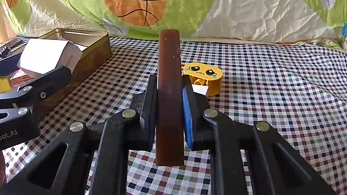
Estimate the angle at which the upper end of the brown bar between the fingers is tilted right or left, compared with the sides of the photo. 0°.
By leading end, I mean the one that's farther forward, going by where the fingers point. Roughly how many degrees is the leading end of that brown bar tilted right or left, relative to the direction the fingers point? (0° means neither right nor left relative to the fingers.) 0°.
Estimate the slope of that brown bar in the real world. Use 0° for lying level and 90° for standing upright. 28°.
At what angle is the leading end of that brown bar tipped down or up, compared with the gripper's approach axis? Up by 36°.
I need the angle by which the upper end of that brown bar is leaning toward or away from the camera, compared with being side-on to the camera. Away from the camera by 21°.
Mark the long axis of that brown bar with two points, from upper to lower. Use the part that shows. (169, 29) and (169, 166)
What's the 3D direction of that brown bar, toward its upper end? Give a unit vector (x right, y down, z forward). [-0.01, -0.95, 0.31]
